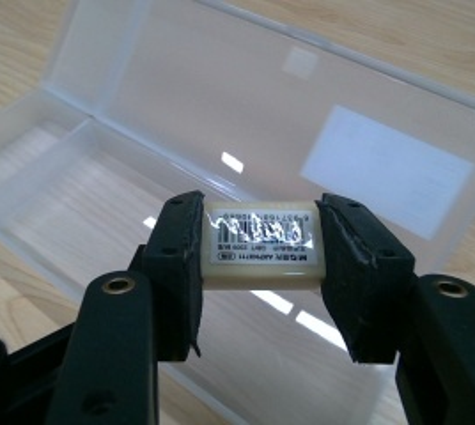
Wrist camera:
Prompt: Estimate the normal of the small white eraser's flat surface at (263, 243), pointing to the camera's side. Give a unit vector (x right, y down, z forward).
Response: (0.03, -0.52, -0.85)

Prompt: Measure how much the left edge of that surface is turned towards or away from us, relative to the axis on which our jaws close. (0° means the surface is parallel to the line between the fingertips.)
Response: 0°.

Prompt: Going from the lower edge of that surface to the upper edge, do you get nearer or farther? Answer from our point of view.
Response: Farther.

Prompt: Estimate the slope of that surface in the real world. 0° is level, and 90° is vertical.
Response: 4°.

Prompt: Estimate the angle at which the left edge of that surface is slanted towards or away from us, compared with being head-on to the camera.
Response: Towards us by 6°.

